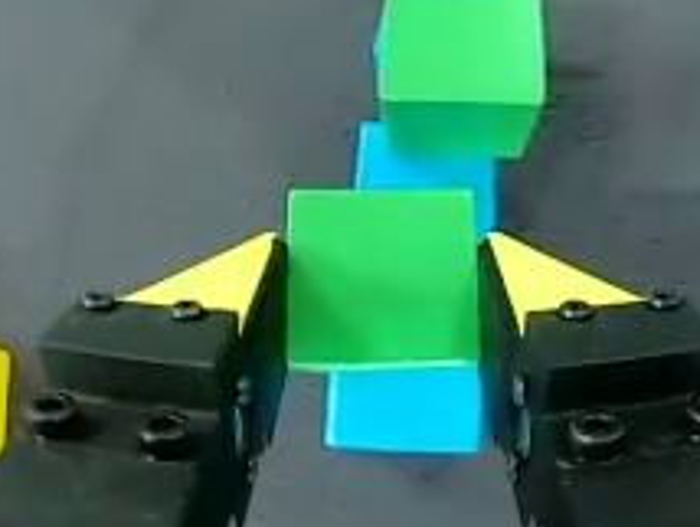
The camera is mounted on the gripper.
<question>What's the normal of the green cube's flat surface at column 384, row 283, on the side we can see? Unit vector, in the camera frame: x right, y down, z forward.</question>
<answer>[-0.05, -0.18, -0.98]</answer>
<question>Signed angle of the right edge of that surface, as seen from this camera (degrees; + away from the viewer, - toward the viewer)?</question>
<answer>0</answer>
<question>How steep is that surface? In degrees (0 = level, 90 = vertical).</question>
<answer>3°</answer>
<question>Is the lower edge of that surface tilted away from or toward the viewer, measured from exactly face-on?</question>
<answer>toward</answer>
